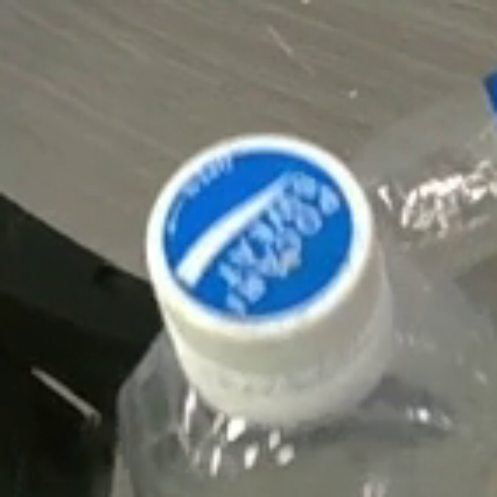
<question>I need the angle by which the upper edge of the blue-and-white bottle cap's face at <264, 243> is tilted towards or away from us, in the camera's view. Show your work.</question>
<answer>Normal (right, down, forward): (-0.13, -0.41, -0.90)
Result: 24° away from us.</answer>
